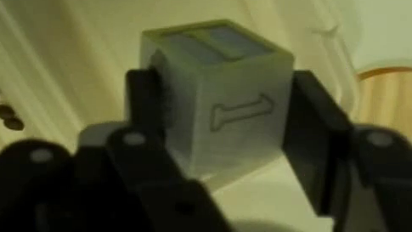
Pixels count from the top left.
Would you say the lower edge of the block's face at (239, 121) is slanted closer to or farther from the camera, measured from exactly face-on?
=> Farther
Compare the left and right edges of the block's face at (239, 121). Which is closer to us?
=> Left
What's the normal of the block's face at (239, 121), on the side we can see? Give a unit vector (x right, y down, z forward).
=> (0.45, 0.38, -0.80)
